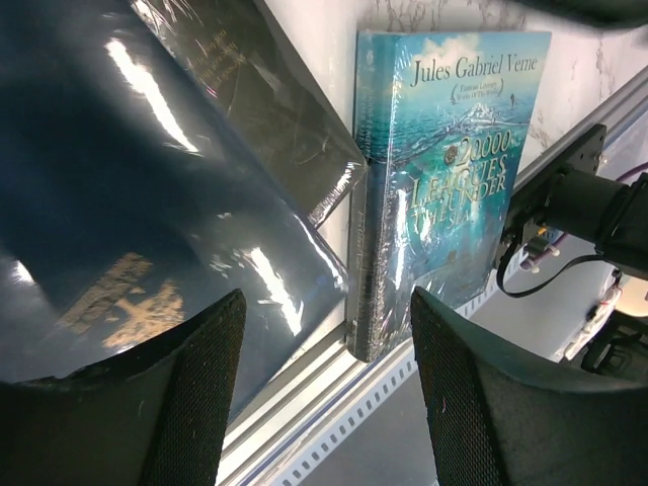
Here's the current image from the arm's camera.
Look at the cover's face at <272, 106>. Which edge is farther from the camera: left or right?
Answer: the right edge
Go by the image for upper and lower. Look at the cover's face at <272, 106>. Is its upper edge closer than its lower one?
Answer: yes
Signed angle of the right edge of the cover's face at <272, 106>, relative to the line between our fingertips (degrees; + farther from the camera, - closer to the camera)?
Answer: 39
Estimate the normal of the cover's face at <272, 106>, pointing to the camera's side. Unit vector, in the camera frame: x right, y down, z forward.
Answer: [0.62, 0.38, -0.69]
